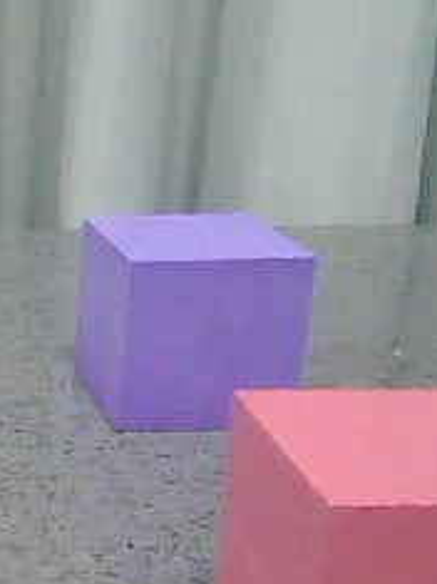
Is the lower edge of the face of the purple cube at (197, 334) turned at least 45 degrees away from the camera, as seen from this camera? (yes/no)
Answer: No.
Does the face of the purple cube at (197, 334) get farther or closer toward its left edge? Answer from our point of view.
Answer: Closer.
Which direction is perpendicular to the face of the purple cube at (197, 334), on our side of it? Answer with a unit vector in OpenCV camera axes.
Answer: (0.33, 0.32, -0.89)
